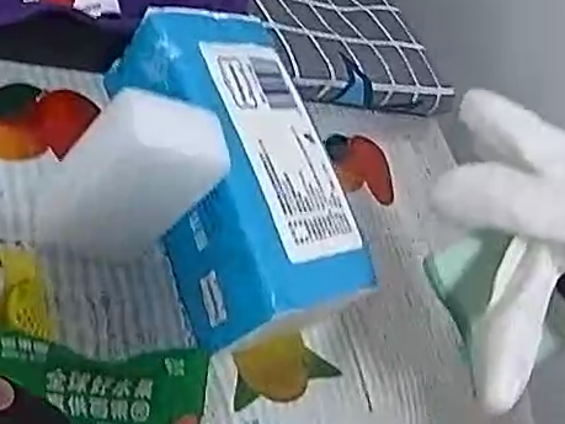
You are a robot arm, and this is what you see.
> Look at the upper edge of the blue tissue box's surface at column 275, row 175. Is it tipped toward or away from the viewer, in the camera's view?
Away from the viewer
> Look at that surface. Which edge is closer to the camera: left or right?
The left edge
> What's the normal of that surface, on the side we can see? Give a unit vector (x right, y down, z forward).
x=0.66, y=-0.46, z=-0.59
